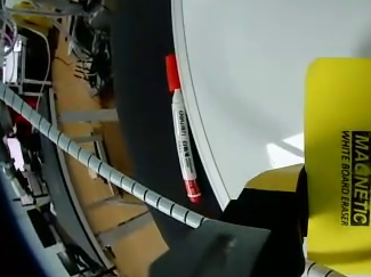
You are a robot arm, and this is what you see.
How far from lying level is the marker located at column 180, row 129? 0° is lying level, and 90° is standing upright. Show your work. Ends: upper column 174, row 55; lower column 197, row 202
Axis, lower to upper (right, down, forward): (-0.14, -0.98, -0.10)
Up: (-0.70, 0.18, -0.69)
Result: 0 degrees
